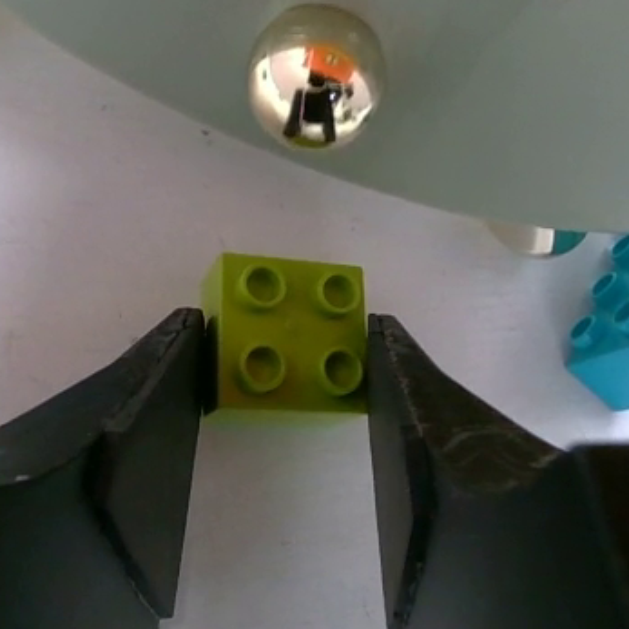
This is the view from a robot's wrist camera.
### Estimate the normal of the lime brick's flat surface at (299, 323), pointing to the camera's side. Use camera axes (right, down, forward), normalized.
[0.25, -0.27, -0.93]

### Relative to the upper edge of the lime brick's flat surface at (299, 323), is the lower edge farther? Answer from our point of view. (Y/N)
N

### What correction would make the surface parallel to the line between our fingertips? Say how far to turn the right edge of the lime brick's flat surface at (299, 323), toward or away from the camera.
turn it toward the camera by 15 degrees

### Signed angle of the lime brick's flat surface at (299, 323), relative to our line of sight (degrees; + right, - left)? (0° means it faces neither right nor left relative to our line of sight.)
14

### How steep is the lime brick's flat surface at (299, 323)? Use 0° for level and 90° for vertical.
7 degrees

